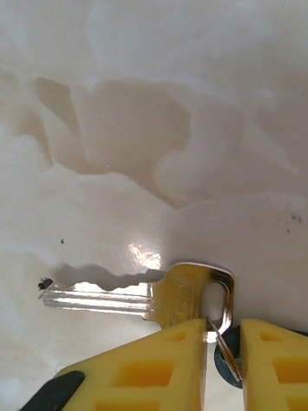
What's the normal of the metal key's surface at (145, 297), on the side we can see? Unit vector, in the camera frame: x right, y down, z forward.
[-0.29, 0.28, -0.91]

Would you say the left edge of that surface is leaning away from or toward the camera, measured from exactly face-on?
away

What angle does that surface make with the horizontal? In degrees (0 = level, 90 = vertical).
1°

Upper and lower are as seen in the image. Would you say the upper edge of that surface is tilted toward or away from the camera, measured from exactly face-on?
toward

